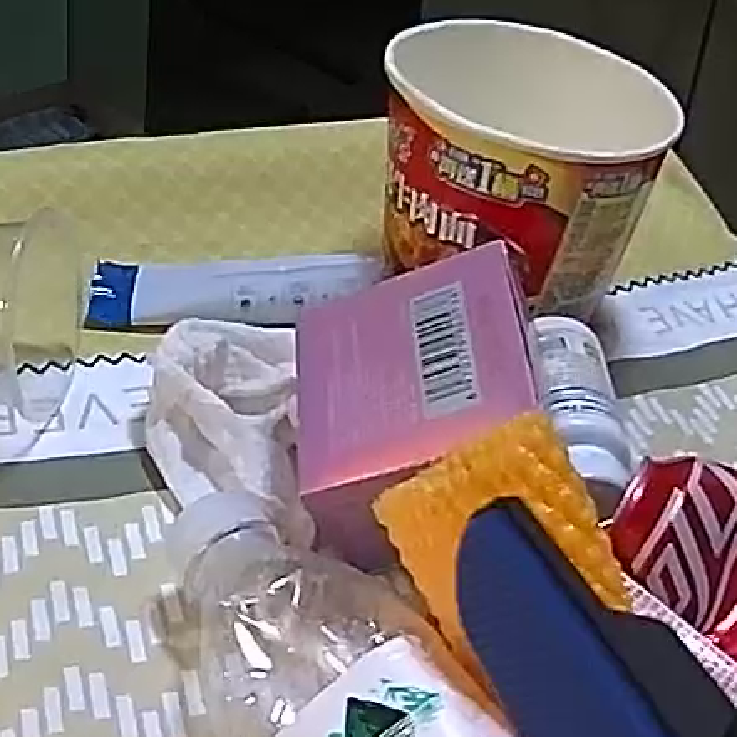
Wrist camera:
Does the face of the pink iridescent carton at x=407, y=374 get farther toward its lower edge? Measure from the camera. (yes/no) no
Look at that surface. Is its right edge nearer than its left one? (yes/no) yes
